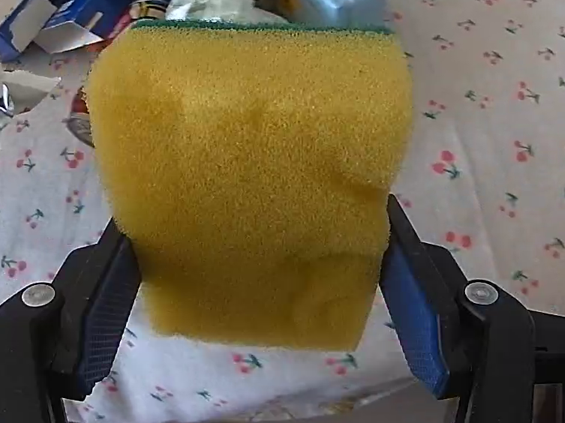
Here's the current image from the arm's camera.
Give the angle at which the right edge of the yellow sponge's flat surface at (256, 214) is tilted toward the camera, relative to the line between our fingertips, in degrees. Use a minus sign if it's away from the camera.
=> 5
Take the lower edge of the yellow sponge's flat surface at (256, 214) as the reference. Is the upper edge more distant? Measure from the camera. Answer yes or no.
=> No
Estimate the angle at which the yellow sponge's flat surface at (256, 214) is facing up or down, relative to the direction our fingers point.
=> Down by 13°
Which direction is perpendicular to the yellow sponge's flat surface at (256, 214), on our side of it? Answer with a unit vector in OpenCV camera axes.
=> (-0.05, 0.69, -0.73)
